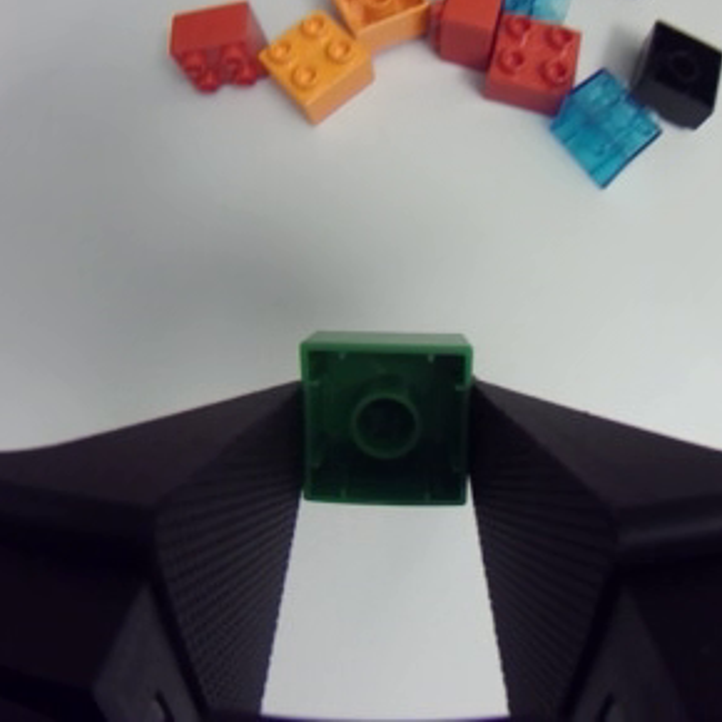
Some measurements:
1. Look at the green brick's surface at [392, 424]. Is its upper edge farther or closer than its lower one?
Closer
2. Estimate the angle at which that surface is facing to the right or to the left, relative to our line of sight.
Left by 1°
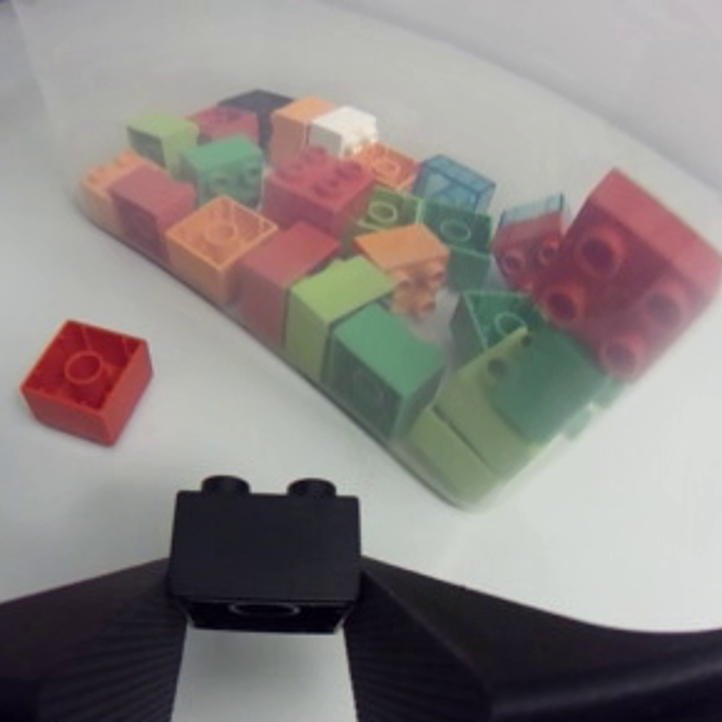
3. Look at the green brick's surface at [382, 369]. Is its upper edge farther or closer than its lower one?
Closer
